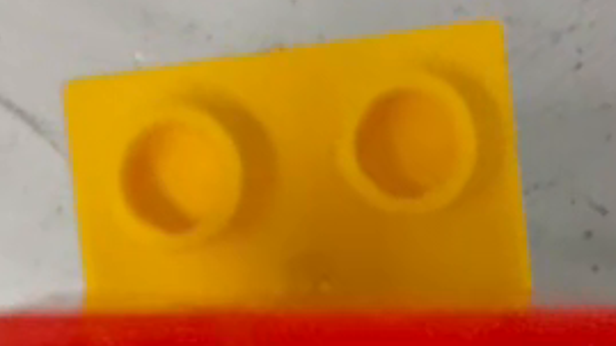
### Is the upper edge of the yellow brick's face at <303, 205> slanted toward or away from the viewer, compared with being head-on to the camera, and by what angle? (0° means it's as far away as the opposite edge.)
6° away.

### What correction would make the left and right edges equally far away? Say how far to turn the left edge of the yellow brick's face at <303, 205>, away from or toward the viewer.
Turn it 4° toward the viewer.

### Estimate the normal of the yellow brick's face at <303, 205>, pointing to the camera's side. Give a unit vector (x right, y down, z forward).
(-0.06, -0.13, -0.99)

